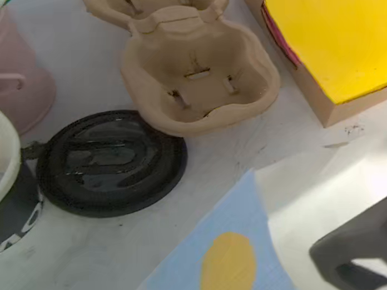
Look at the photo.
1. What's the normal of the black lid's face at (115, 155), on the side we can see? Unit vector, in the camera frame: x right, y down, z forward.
[-0.05, -0.44, -0.90]
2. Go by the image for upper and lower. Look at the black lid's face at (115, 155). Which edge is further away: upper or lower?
the upper edge
